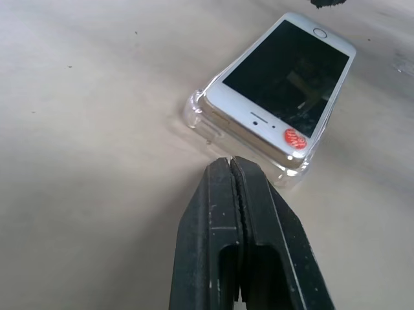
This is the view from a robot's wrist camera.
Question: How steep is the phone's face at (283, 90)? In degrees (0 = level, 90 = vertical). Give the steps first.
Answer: Normal (right, down, forward): x=0.23, y=-0.54, z=-0.81
Up: x=0.26, y=-0.57, z=-0.78
Result: 3 deg

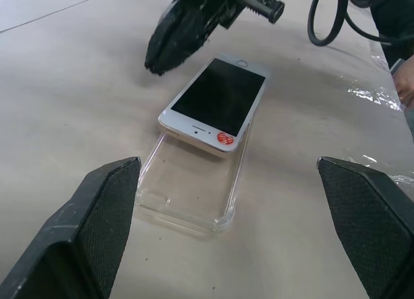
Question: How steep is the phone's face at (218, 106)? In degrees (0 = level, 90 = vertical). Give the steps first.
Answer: Normal (right, down, forward): x=0.18, y=-0.66, z=-0.73
Up: x=0.18, y=-0.67, z=-0.72
Result: 1 deg

